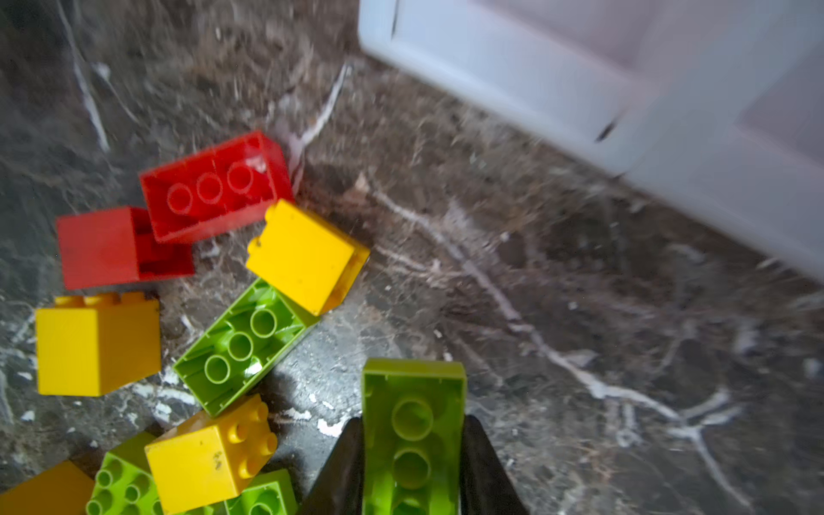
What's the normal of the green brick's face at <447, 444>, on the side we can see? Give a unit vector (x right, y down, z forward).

[-0.06, 0.00, -1.00]

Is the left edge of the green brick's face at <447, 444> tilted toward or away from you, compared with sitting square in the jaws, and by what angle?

away from me by 4 degrees

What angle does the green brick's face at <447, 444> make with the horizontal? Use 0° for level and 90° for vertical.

1 degree

